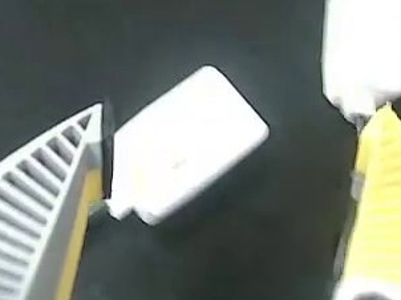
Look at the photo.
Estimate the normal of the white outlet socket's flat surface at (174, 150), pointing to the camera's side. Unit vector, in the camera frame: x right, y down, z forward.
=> [0.12, -0.27, -0.96]
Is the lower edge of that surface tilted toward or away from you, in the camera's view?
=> Toward me.
